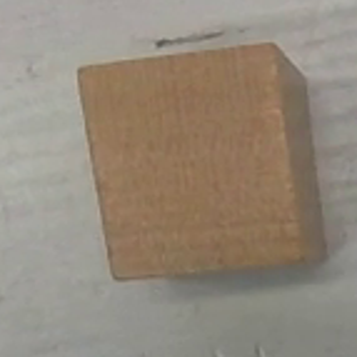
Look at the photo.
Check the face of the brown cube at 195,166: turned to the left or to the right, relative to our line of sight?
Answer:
Left
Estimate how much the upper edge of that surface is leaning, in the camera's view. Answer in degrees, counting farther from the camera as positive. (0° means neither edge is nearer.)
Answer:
5
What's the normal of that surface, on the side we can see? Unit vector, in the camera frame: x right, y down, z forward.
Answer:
[-0.27, -0.07, -0.96]
